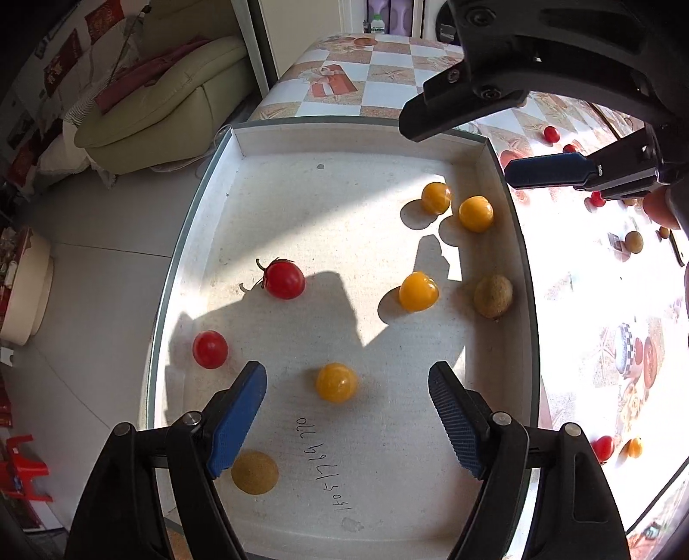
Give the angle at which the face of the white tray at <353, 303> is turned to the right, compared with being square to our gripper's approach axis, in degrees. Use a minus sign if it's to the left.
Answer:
-3
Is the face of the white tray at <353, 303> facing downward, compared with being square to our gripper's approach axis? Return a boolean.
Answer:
false
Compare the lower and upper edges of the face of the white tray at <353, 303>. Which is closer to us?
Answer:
lower
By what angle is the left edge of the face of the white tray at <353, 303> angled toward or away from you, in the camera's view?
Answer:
0 deg
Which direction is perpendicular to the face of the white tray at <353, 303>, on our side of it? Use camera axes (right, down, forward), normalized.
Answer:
[-0.04, -0.37, -0.93]
